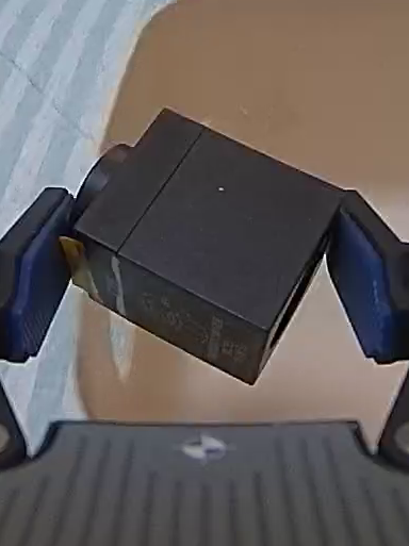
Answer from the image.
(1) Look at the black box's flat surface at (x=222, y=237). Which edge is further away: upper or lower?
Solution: upper
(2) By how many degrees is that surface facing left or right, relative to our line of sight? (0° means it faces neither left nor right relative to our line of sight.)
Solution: 4° right
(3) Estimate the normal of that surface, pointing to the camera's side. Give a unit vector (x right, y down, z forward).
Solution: x=0.05, y=-0.42, z=-0.91
